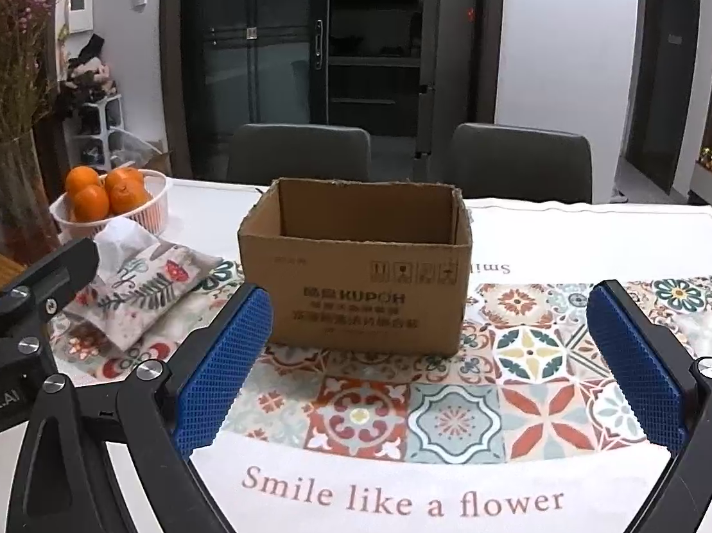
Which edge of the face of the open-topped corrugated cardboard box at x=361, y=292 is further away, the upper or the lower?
Lower.
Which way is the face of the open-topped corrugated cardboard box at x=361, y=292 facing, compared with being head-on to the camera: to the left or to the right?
Left.
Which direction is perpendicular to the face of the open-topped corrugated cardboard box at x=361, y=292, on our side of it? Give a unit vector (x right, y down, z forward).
x=-0.15, y=0.57, z=-0.81
